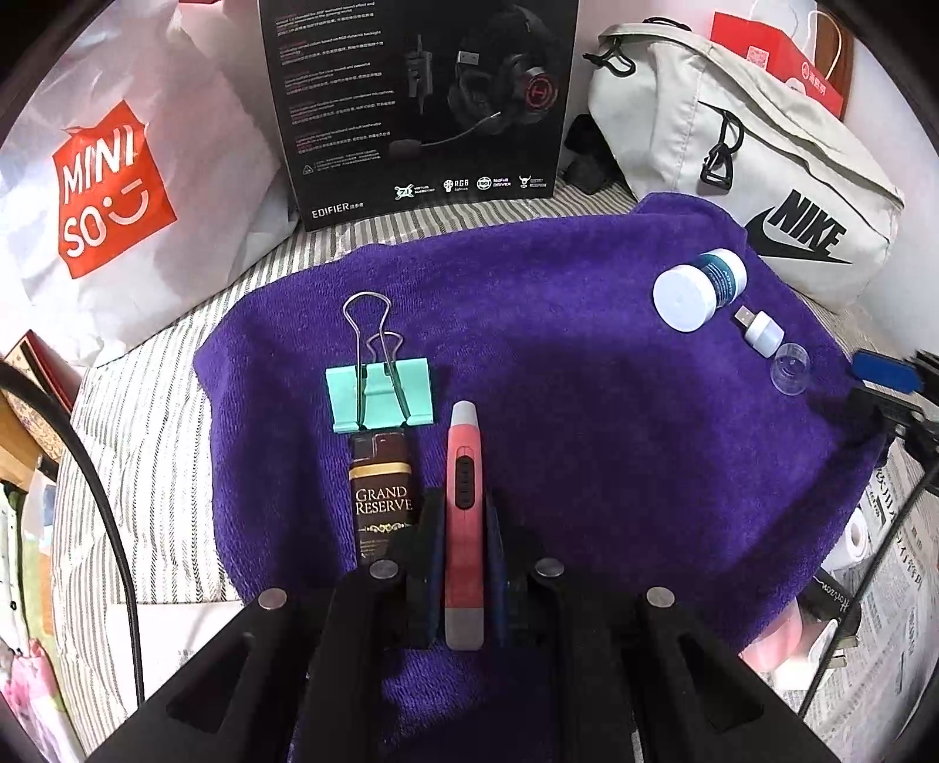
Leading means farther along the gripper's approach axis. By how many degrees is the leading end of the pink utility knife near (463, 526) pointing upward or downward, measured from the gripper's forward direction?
42 deg upward.
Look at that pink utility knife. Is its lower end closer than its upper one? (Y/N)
Y
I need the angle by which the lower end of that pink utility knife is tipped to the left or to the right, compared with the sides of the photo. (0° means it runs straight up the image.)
1 deg to the right.
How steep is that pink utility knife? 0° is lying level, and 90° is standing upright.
2 deg.
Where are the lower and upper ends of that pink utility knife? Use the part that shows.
(465, 650) and (462, 401)
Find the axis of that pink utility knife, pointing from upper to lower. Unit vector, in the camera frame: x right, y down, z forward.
[0.02, 0.80, -0.61]
